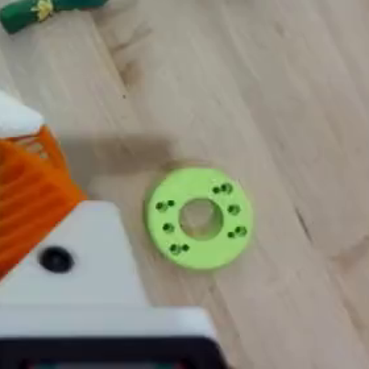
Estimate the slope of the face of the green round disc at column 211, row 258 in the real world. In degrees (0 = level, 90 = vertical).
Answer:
0 degrees
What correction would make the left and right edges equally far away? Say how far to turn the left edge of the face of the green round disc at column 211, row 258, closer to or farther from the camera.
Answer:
turn it farther from the camera by 20 degrees
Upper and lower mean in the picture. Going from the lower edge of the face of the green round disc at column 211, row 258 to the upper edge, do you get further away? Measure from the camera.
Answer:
no
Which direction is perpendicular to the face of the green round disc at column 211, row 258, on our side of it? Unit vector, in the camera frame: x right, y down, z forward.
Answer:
x=0.30, y=0.07, z=-0.95
